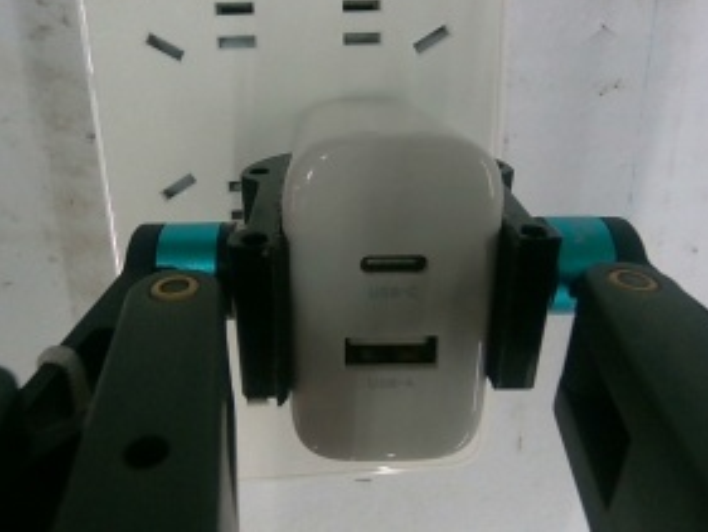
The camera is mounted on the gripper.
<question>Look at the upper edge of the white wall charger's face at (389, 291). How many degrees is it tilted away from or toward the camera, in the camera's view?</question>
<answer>Toward by 23 degrees</answer>
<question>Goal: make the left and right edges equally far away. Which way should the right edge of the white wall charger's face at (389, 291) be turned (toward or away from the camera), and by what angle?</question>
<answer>Turn it toward the camera by 7 degrees</answer>
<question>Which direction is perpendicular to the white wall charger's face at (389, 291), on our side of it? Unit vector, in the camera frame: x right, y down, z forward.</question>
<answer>(0.06, 0.35, -0.94)</answer>
